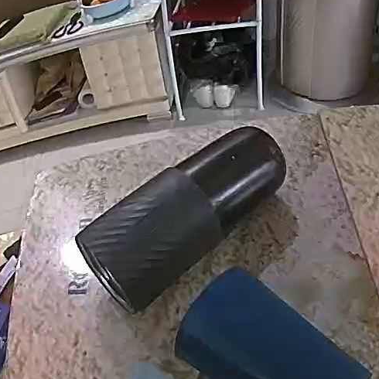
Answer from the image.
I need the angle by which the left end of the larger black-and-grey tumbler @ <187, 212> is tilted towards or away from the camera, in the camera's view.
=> 24° towards
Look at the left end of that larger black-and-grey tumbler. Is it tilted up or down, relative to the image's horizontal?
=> down
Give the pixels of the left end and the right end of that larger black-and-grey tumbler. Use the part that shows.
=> <101, 285> and <279, 145>
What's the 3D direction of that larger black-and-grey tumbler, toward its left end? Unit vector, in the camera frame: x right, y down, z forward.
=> [-0.74, 0.53, -0.41]
